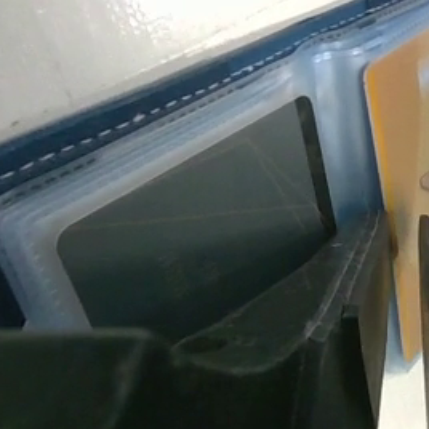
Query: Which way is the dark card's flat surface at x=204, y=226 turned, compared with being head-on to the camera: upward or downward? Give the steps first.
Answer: Normal (right, down, forward): x=0.59, y=0.26, z=-0.77
Result: Downward.
